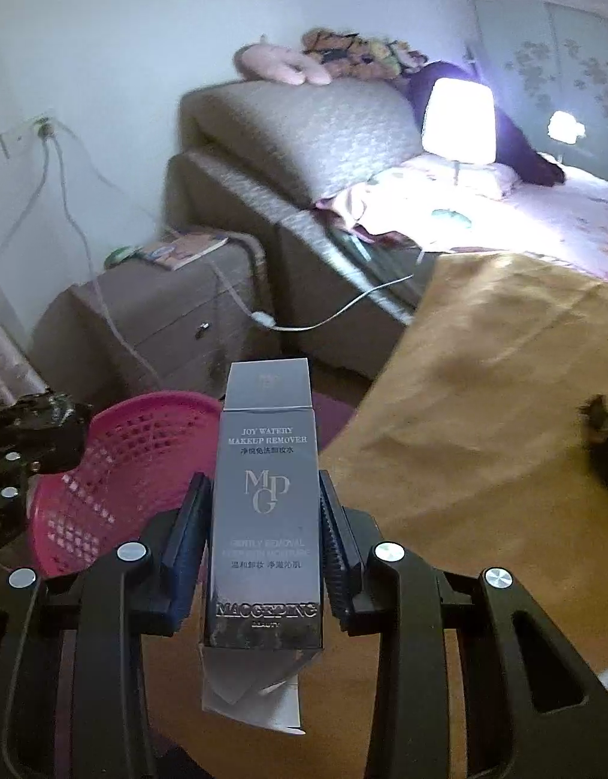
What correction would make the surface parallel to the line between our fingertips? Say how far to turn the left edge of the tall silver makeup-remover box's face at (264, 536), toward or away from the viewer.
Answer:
Turn it toward the viewer by 5°
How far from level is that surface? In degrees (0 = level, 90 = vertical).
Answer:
7°
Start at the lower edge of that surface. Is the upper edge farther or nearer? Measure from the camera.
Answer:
Farther
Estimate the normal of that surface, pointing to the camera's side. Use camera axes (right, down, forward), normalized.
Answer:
x=0.00, y=-0.64, z=-0.77
